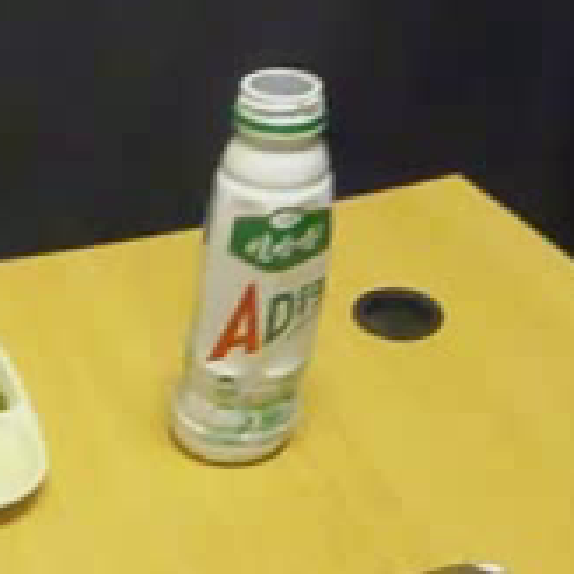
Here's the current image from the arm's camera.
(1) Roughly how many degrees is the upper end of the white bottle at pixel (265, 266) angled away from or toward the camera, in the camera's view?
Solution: Toward the camera by 24 deg.
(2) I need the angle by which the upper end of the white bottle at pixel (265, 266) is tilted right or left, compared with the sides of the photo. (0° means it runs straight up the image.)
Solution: Right by 8 deg.
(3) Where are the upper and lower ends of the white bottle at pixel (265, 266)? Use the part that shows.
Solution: (282, 67) and (228, 461)
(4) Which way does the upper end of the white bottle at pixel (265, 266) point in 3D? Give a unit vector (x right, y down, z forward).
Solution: (0.11, -0.91, -0.41)
